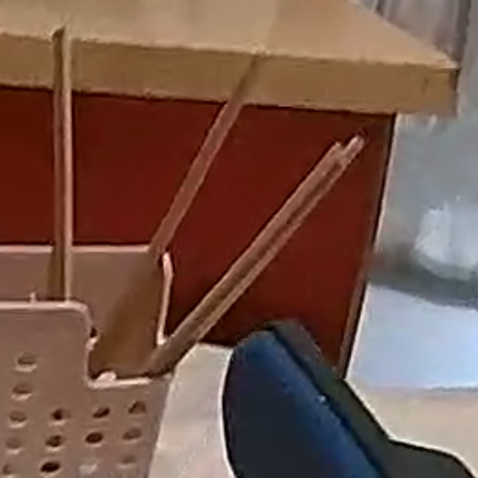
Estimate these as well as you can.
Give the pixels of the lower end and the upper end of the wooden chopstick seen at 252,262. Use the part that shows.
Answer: 141,385 and 357,135
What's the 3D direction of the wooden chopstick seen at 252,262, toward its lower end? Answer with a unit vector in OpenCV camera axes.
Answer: (-0.57, 0.66, 0.50)
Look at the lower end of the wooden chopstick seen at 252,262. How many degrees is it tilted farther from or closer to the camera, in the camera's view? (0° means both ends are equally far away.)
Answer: 31 deg farther
